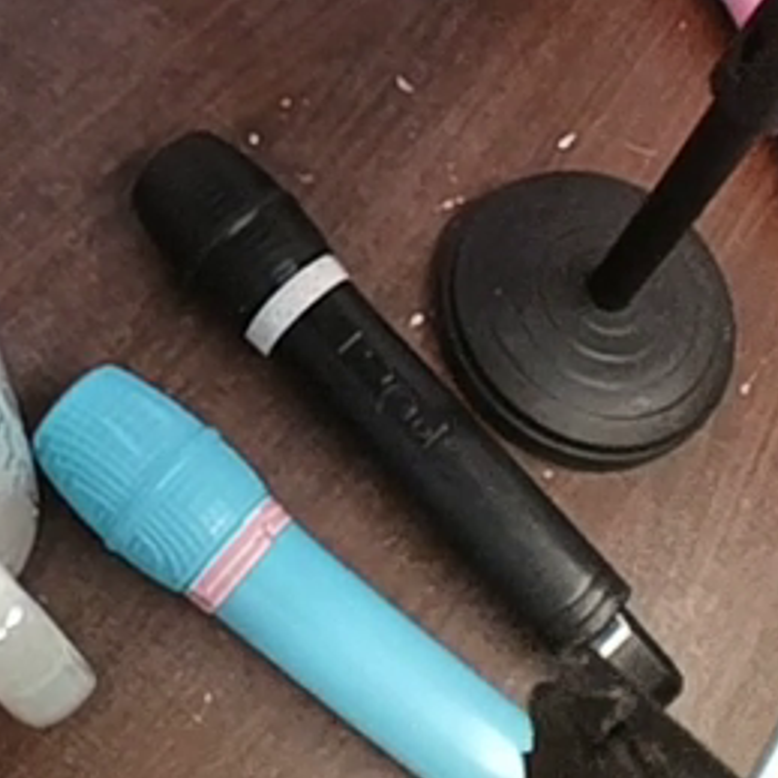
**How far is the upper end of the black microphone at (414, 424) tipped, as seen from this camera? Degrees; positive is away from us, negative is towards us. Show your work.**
Ends: upper (158, 150); lower (670, 699)
Axis, lower to upper (right, down, forward): x=-0.68, y=-0.73, z=0.04
Result: 0

